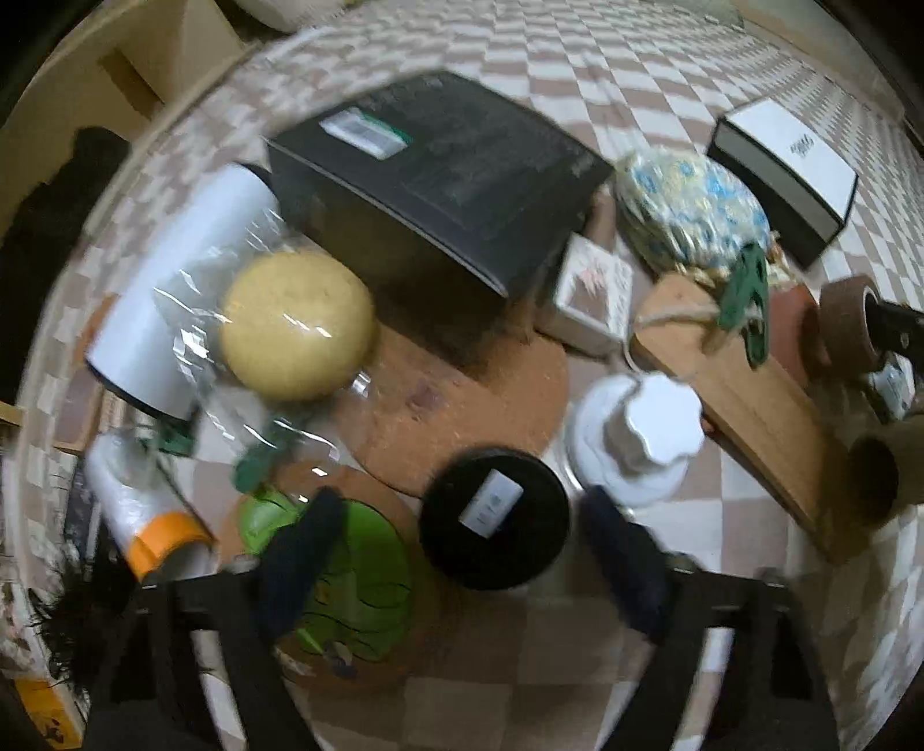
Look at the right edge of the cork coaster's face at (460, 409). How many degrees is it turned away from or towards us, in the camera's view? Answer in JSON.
{"direction": "towards", "degrees": 3}
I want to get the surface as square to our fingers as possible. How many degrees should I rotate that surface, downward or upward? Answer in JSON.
{"turn": "down", "degrees": 30}
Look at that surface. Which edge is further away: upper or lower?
Upper
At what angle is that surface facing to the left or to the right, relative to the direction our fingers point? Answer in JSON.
{"direction": "left", "degrees": 5}
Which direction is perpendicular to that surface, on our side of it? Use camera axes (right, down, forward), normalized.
(-0.05, -0.31, -0.95)
